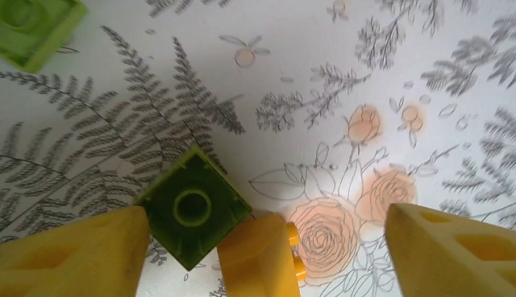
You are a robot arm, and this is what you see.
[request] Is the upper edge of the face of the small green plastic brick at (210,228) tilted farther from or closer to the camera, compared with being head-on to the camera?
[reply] Closer to the camera
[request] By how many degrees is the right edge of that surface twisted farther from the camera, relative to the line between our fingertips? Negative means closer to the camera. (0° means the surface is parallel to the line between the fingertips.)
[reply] 12
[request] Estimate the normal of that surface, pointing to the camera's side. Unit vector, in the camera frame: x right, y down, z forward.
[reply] x=0.19, y=0.15, z=-0.97
